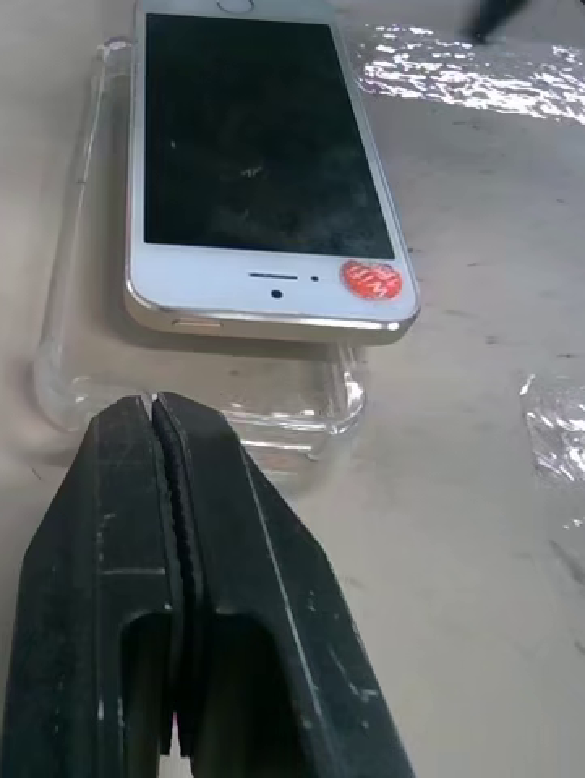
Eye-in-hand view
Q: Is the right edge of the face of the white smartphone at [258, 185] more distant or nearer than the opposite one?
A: more distant
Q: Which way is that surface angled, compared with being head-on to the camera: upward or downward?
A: up
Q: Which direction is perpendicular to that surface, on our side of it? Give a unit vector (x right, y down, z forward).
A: x=0.29, y=-0.53, z=-0.80
